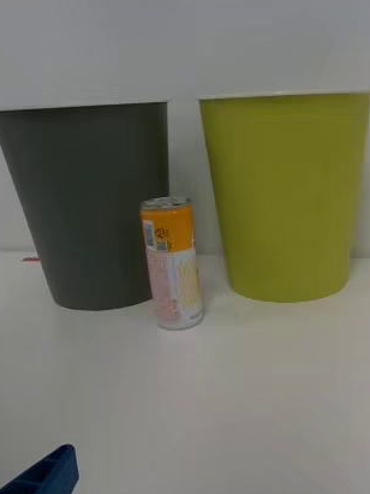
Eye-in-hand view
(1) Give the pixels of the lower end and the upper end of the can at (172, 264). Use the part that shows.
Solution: (181, 329) and (162, 197)
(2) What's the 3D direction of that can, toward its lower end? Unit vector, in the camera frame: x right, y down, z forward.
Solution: x=0.12, y=0.95, z=0.28
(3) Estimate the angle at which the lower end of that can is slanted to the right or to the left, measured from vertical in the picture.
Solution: to the right by 8 deg
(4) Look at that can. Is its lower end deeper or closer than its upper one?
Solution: deeper
